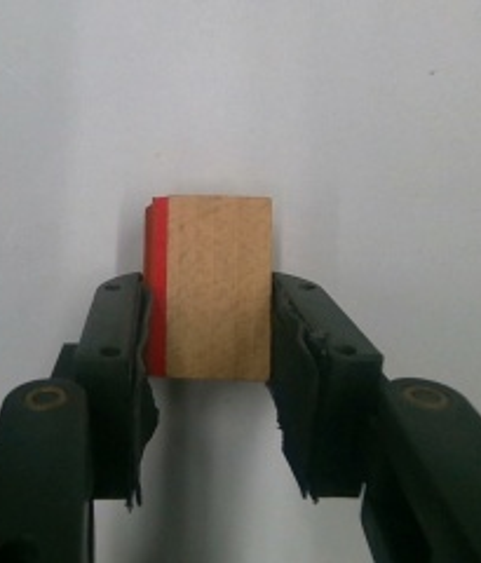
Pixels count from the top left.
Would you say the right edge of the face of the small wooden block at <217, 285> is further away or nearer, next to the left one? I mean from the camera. Further away.
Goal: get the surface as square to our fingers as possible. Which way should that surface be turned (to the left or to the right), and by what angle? Turn it to the left by 4°.
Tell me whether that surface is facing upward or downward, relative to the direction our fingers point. Upward.
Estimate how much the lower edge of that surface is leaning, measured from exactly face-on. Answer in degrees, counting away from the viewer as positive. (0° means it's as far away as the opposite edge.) 7
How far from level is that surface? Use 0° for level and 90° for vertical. 12°.
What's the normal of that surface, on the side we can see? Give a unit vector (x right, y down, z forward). (0.22, 0.11, -0.97)
